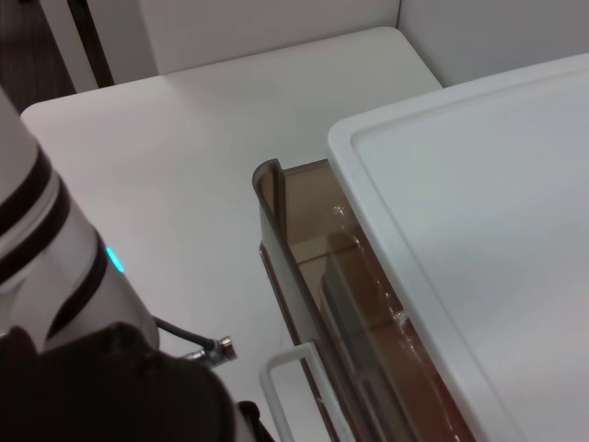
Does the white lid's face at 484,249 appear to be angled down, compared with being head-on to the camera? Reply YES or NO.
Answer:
NO
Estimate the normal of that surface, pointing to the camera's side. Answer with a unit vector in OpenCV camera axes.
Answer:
(0.03, -0.59, -0.81)
